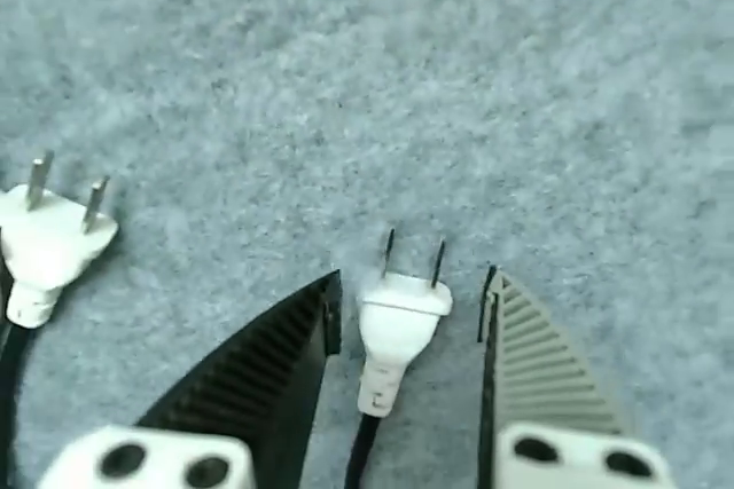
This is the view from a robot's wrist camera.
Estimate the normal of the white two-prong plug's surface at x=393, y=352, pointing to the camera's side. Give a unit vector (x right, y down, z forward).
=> x=-0.07, y=0.41, z=-0.91
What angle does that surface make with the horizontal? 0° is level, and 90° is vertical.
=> 6 degrees
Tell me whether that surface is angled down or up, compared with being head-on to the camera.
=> down
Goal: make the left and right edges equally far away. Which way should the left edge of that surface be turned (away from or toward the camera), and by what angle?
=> turn it 2 degrees toward the camera
